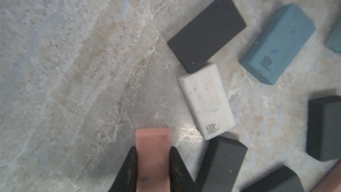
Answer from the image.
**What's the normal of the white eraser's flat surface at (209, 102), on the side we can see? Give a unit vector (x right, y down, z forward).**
x=0.19, y=0.27, z=-0.94

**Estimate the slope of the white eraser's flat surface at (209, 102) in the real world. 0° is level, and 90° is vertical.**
0 degrees

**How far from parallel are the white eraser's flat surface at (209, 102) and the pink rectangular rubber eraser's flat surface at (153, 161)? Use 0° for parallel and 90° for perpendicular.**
8 degrees

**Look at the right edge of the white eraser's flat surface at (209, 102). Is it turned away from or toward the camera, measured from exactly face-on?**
Away

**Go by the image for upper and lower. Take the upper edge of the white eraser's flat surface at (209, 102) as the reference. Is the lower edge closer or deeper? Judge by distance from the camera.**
Deeper

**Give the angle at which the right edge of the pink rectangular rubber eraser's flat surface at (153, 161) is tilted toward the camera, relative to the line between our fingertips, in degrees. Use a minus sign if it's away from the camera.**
-2

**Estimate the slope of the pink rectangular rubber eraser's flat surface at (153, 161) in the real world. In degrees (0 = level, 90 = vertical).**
8 degrees

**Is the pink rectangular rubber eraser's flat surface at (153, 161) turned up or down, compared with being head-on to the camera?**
Down

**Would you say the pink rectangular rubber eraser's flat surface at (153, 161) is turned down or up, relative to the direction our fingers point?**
Up

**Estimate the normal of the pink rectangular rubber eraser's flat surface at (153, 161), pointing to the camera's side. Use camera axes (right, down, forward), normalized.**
x=0.16, y=0.14, z=-0.98

